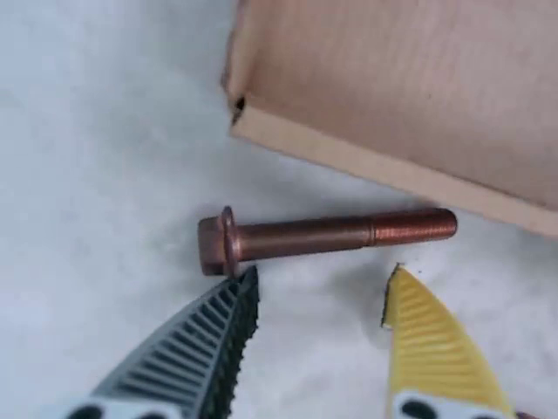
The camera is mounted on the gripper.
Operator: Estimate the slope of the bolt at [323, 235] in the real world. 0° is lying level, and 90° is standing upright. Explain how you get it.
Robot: Ends: right [457, 220]; left [198, 248]
Axis, left to right (right, down, forward): [0.98, -0.09, 0.17]
Up: [0.16, 0.18, -0.97]
Result: 2 degrees
